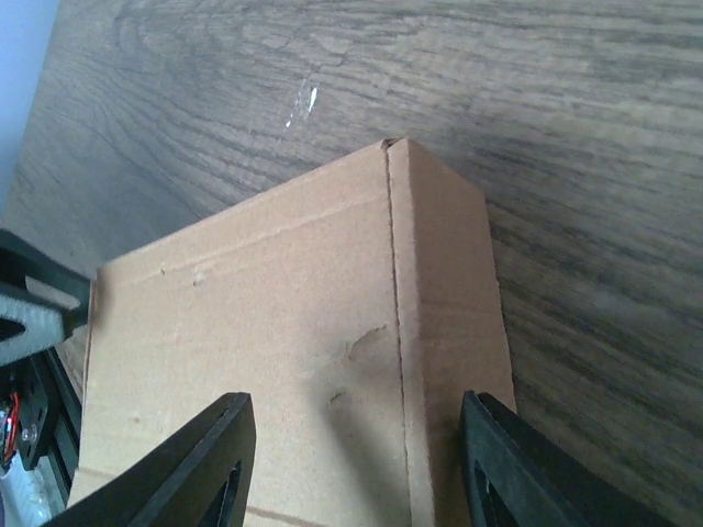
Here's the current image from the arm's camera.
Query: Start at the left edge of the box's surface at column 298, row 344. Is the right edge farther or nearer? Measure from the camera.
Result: nearer
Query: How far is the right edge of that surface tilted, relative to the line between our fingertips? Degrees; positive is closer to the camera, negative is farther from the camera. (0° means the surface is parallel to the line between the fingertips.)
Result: 39
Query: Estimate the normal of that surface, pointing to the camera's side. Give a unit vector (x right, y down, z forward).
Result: (-0.64, -0.16, -0.75)
